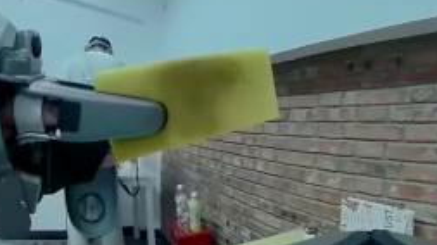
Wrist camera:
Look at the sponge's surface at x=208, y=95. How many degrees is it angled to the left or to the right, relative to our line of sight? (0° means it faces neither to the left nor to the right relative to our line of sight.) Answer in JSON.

{"direction": "right", "degrees": 8}

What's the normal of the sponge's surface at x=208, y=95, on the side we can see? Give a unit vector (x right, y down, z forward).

[0.18, 0.12, -0.98]

